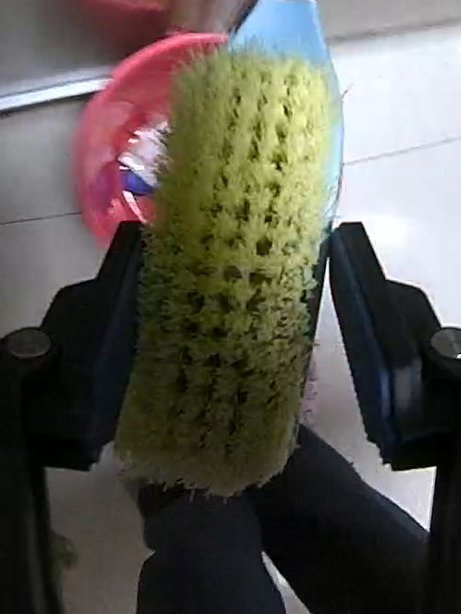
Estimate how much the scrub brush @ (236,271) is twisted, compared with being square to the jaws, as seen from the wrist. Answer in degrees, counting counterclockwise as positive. -9
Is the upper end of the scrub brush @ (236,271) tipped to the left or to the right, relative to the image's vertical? to the right
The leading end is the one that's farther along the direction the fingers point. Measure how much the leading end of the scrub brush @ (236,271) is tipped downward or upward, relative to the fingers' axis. upward by 59 deg
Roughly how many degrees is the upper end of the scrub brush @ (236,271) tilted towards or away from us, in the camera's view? towards us by 4 deg
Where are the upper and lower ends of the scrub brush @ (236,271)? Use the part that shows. (268,47) and (202,492)
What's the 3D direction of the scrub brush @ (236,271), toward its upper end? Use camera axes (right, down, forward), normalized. (0.14, -0.98, -0.12)
